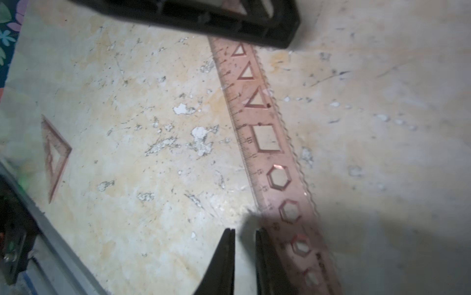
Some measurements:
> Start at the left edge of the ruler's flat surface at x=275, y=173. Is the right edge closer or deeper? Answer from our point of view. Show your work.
Normal (right, down, forward): x=-0.42, y=-0.09, z=-0.90
Result: Closer.
